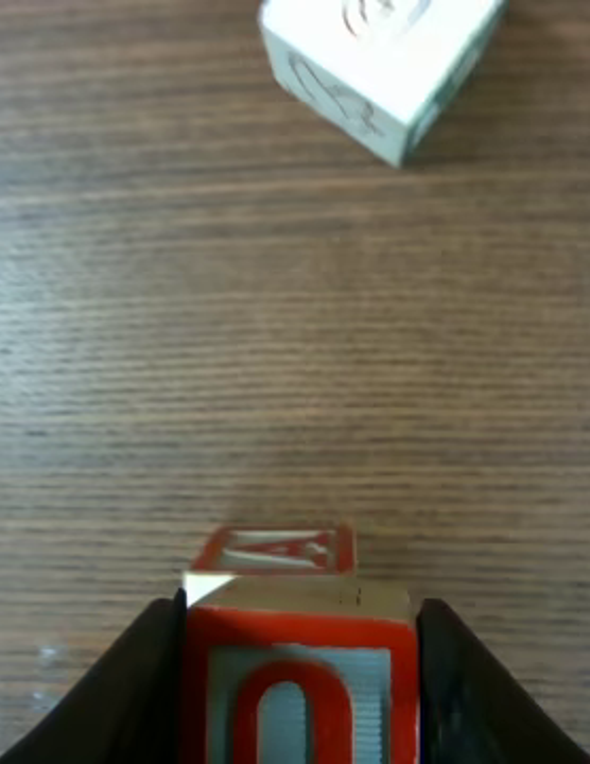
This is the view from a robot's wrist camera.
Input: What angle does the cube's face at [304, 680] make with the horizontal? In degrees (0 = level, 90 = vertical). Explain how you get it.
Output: Normal (right, down, forward): [-0.02, 0.05, -1.00]
Up: [-0.08, 0.07, -0.99]
Result: 4 degrees
